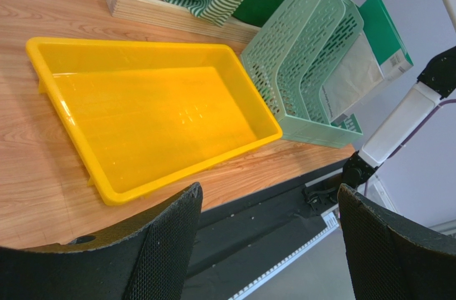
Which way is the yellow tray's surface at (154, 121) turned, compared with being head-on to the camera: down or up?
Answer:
Up
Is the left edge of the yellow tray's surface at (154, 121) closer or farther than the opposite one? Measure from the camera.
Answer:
Closer
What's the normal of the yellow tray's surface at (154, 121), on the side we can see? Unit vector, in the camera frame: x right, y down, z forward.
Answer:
[0.52, -0.45, -0.73]
